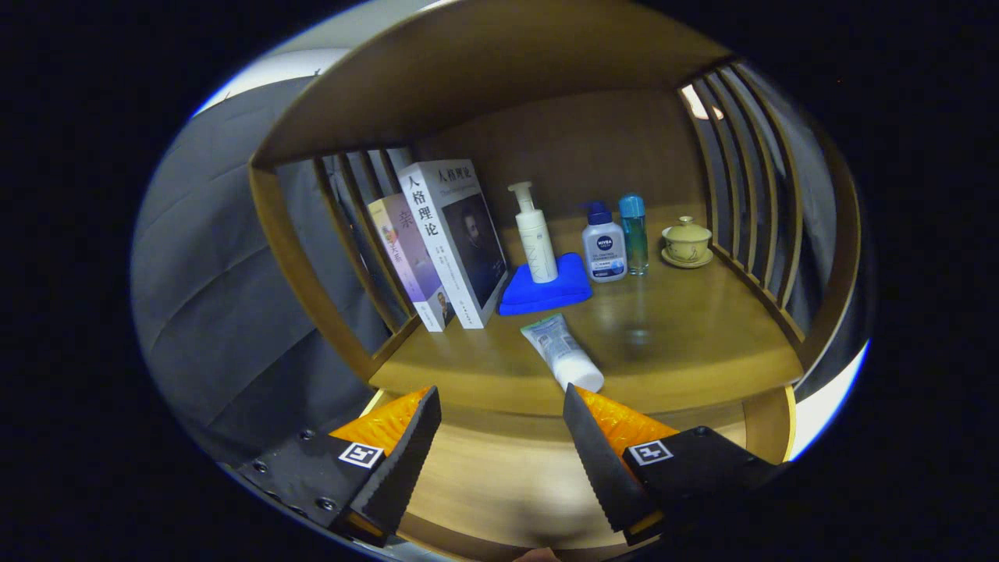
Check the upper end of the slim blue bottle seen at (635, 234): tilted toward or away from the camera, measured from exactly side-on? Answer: Toward the camera
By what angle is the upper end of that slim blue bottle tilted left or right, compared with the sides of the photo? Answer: Left by 6°
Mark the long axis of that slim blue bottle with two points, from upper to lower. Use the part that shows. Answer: (629, 193) and (638, 275)
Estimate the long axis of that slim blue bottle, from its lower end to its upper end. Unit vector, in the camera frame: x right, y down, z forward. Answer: x=-0.29, y=-0.86, z=-0.42
